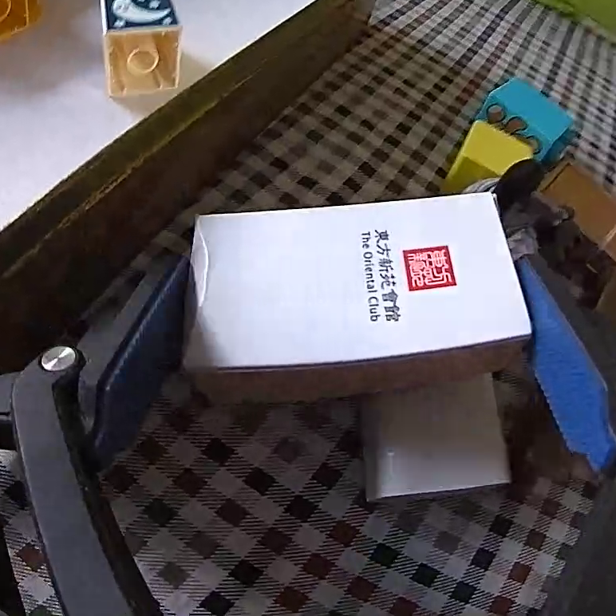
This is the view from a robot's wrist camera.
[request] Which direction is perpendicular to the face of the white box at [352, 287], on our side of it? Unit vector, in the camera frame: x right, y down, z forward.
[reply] x=-0.09, y=-0.38, z=-0.92
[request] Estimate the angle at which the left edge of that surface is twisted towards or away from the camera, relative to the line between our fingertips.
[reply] away by 1°
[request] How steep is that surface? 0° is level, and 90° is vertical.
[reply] 17°
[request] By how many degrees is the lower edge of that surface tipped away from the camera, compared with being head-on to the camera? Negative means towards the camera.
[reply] -25
